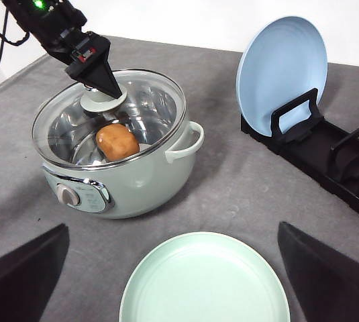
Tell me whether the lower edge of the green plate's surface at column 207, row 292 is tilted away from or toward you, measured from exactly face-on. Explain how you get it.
Normal (right, down, forward): x=-0.12, y=-0.67, z=-0.73
Result: Toward.

